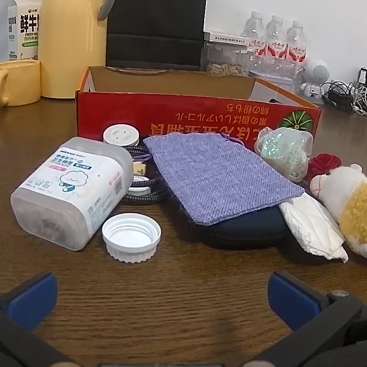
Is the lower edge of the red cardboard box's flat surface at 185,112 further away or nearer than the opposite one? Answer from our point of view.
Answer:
Further away.
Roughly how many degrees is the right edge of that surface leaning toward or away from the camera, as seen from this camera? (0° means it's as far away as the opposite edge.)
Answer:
14 degrees away.
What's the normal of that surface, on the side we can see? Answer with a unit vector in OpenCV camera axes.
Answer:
[0.22, 0.50, -0.84]
